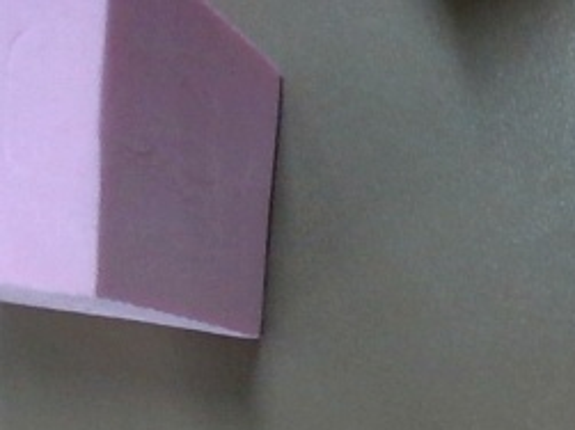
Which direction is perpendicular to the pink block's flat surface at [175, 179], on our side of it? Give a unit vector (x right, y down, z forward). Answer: [0.91, 0.07, -0.41]
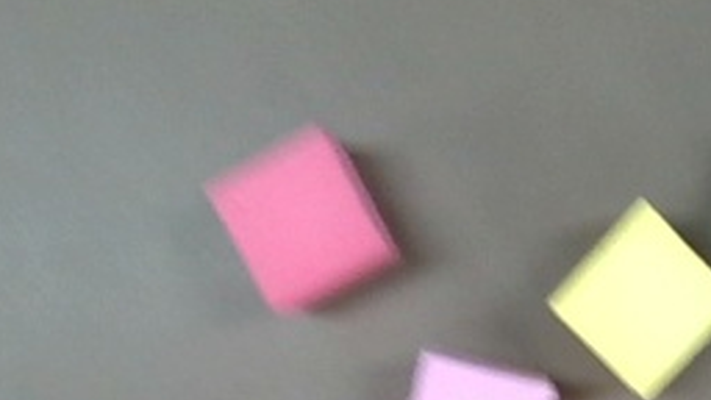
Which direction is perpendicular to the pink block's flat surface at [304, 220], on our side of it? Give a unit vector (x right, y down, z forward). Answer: [-0.14, -0.09, -0.99]
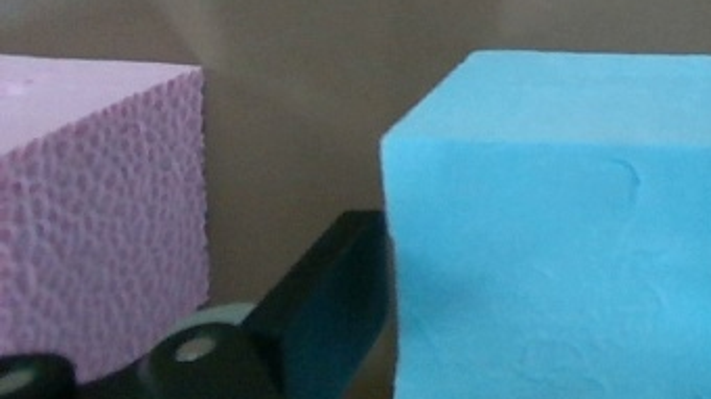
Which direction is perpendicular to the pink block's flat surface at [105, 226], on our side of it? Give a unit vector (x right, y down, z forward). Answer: [0.94, 0.10, -0.34]
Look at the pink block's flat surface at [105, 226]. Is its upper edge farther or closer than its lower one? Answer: Closer.
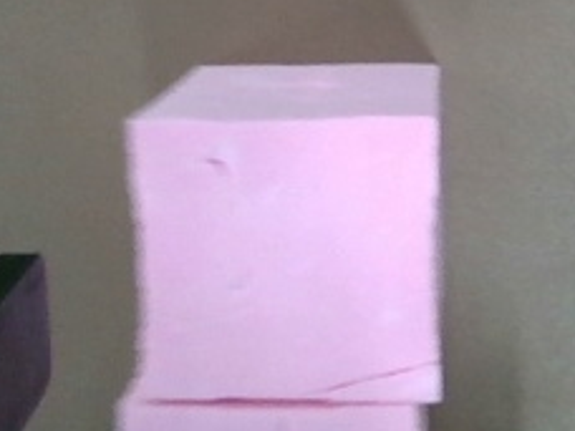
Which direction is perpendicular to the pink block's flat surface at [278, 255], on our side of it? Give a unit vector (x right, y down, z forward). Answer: [-0.17, 0.28, -0.95]
